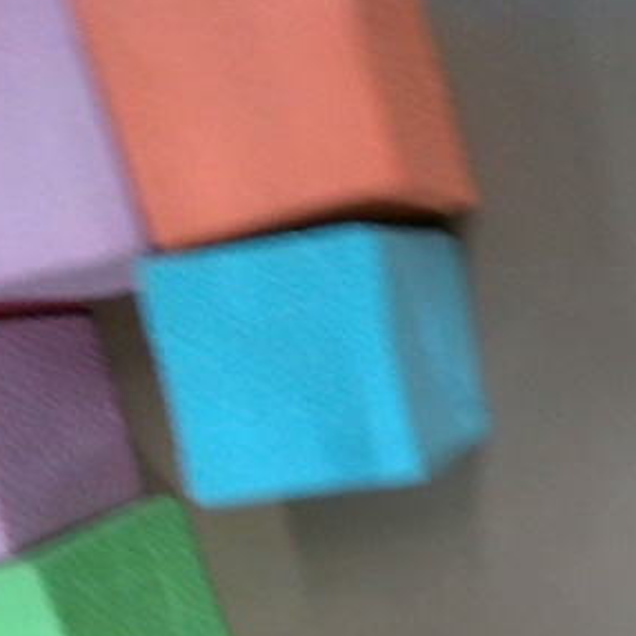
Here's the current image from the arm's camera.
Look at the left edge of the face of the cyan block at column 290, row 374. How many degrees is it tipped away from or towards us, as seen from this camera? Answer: away from us by 26 degrees
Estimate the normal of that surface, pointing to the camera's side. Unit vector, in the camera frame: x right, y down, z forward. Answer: x=-0.41, y=0.08, z=-0.91
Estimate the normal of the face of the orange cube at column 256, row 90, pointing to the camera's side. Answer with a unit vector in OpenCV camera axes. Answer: x=-0.43, y=0.08, z=-0.90
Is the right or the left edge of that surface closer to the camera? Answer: the right edge
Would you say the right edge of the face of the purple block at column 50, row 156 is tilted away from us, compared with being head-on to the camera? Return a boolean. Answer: false
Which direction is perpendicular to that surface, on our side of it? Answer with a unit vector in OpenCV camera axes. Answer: x=-0.42, y=0.07, z=-0.91
